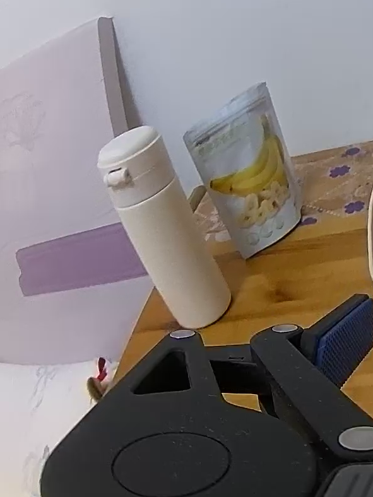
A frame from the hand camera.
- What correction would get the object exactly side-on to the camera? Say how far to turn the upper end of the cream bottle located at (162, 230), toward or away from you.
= Turn it 26° away from me.
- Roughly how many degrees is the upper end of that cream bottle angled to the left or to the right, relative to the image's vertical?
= 26° to the left.
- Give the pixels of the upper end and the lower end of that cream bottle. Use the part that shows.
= (122, 134) and (213, 323)
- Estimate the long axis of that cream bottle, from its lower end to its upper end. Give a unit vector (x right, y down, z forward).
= [-0.41, -0.78, -0.47]
